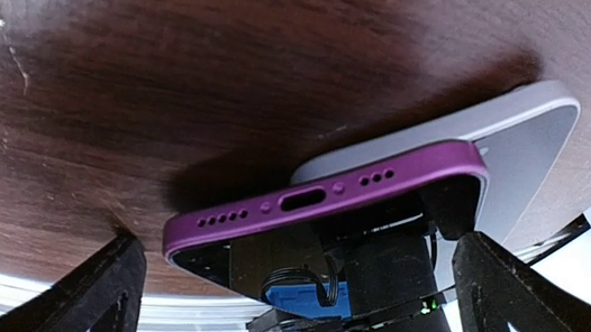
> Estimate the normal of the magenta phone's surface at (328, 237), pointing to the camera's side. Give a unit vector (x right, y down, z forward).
(0.10, 0.79, -0.61)
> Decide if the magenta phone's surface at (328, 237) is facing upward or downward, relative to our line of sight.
down
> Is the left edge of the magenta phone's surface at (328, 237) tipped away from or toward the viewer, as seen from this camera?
toward
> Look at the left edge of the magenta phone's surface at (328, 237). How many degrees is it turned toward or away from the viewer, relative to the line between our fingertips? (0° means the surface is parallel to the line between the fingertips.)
toward by 5°
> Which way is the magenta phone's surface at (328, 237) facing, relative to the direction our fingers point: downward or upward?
down
